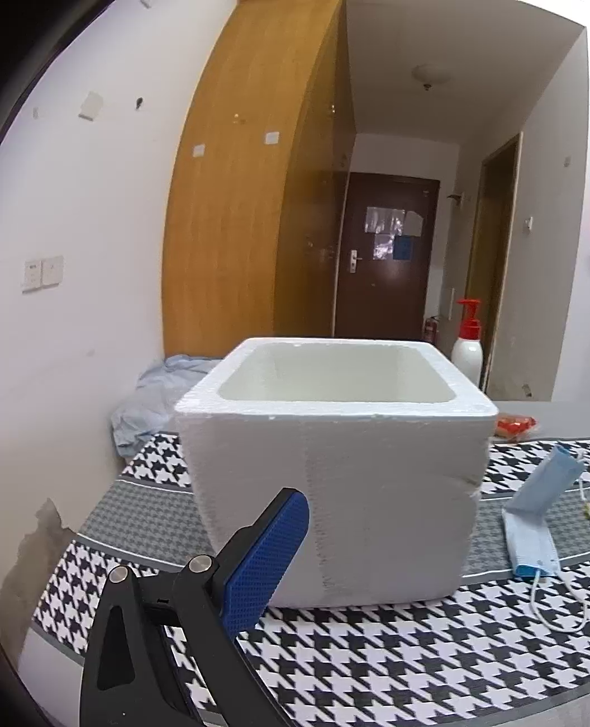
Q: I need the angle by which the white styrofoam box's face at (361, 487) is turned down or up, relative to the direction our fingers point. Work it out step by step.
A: Normal (right, down, forward): [-0.12, 0.28, -0.95]
Fingers: [0.41, -0.19, 0.89]
Result: Down by 6 degrees
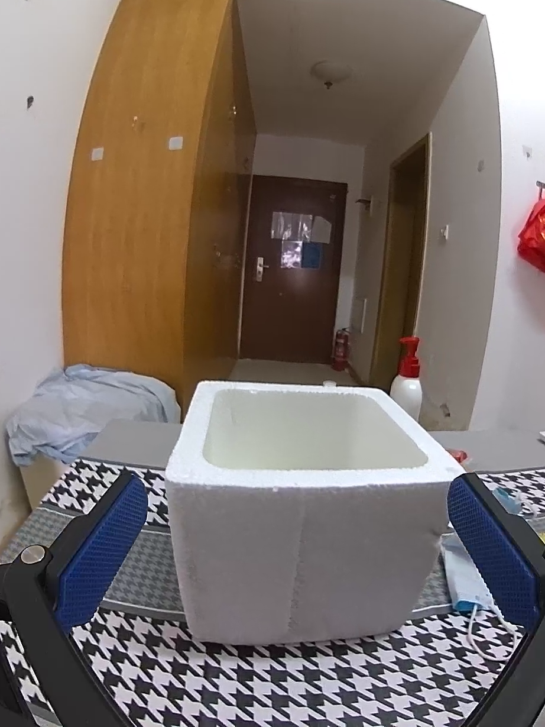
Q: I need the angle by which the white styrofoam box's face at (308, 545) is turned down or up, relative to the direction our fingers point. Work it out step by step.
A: Normal (right, down, forward): [0.08, 0.25, -0.96]
Fingers: [0.05, -0.25, 0.97]
Result: 0 degrees
